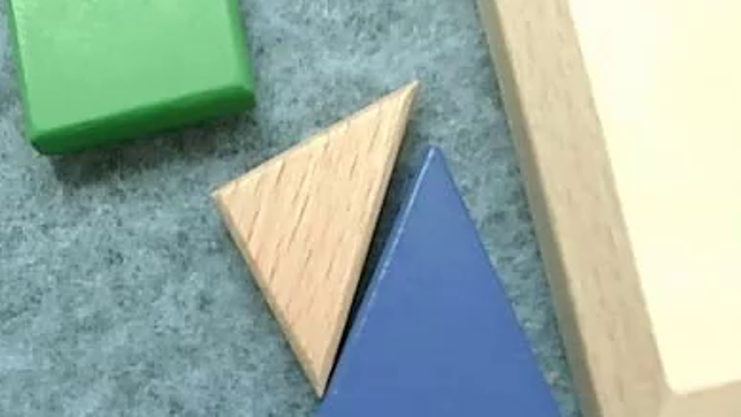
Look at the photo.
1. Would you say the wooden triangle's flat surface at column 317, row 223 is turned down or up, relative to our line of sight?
up
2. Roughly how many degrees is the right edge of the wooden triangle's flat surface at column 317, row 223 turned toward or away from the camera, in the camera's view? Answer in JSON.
{"direction": "none", "degrees": 0}
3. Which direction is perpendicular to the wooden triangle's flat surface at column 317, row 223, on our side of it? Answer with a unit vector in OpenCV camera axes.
(0.06, -0.26, -0.96)
